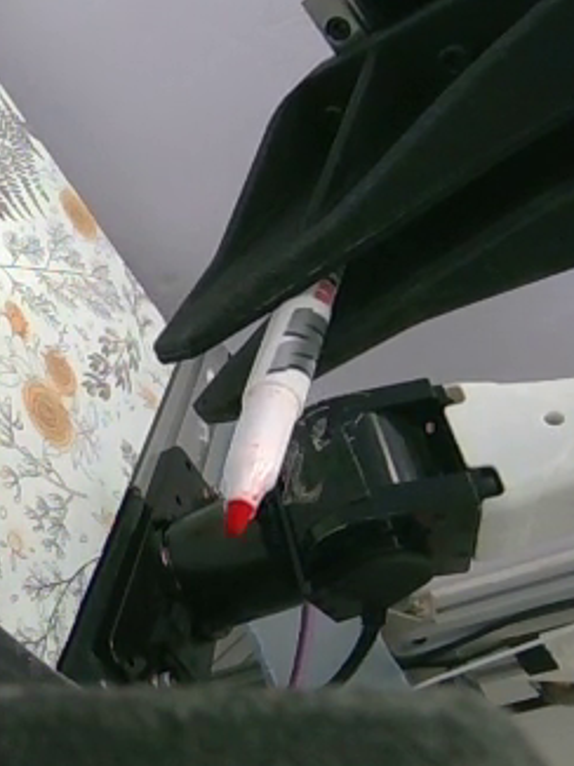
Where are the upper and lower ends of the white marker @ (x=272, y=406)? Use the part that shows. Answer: (x=314, y=273) and (x=231, y=535)
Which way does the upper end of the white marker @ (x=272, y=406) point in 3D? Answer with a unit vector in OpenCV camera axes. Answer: x=0.16, y=-0.56, z=0.81
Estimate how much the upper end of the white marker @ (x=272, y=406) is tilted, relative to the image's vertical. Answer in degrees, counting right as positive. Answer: 18
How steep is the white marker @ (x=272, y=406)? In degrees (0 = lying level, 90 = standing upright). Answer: 11°
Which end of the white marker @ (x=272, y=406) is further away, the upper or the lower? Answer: The upper end
